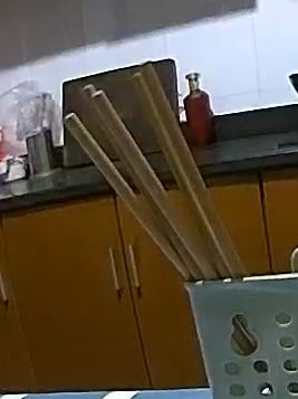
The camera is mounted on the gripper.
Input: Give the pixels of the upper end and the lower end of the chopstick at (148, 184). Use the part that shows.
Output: (91, 86) and (207, 282)
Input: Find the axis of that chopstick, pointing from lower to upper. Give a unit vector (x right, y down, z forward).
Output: (-0.50, -0.80, -0.32)
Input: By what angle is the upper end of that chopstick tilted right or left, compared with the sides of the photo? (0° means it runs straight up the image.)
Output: Left by 31°.
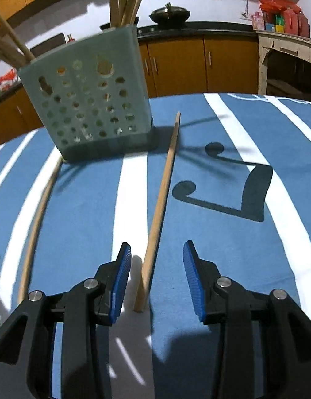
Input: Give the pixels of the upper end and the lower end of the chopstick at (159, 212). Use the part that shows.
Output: (179, 112) and (138, 312)
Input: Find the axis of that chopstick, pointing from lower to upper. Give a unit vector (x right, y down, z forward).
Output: (0.18, -0.77, 0.61)
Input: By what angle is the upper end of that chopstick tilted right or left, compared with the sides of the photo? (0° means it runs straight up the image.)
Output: Right by 12°.
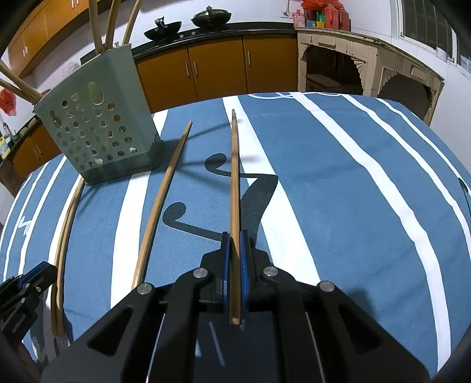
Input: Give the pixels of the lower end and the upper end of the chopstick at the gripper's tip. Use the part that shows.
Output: (235, 325) and (235, 109)
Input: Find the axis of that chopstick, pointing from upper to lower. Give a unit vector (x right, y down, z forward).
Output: (0.00, 0.74, -0.67)
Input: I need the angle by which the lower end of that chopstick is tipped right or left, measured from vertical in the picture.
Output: 0°.
